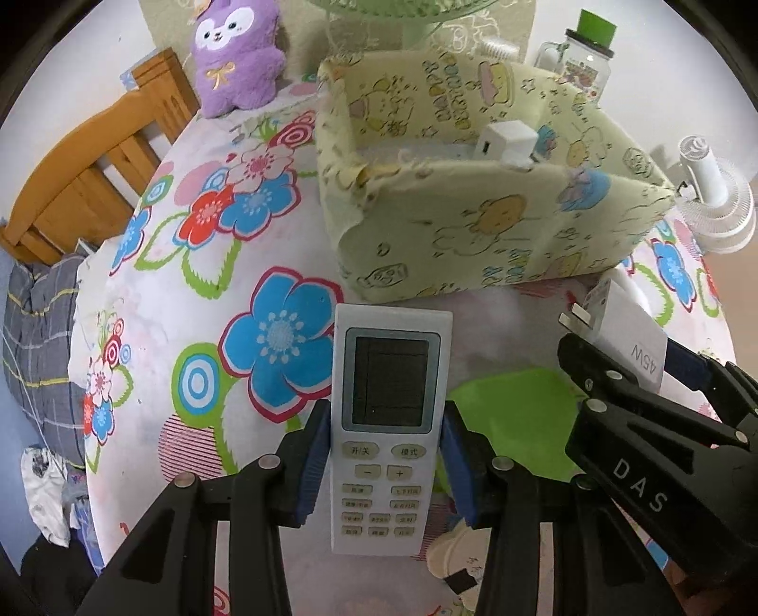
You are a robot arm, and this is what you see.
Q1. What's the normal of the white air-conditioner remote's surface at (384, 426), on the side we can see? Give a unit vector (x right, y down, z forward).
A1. [0.00, -0.11, -0.99]

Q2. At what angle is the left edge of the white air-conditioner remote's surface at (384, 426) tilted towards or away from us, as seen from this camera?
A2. Towards by 1 degree

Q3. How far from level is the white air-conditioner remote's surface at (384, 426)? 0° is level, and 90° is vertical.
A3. 18 degrees

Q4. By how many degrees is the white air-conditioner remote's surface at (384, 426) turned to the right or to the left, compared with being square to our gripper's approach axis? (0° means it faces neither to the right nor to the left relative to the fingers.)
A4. 0 degrees

